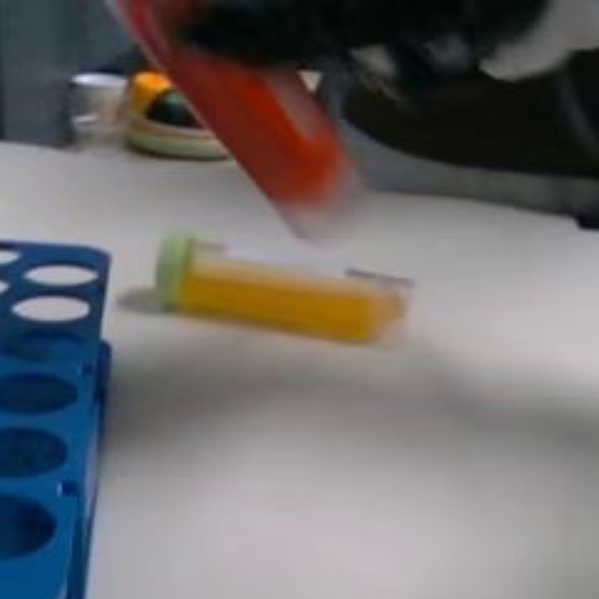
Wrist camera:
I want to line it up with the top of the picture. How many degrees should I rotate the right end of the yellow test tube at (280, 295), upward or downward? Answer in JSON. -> {"turn": "up", "degrees": 10}
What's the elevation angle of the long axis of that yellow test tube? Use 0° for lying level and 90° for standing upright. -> 2°.
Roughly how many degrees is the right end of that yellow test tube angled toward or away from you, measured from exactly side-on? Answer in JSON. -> {"direction": "toward", "degrees": 5}
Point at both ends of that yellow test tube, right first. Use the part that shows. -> (405, 316) and (156, 274)
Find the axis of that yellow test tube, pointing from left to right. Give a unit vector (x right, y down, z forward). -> x=0.98, y=0.18, z=-0.06
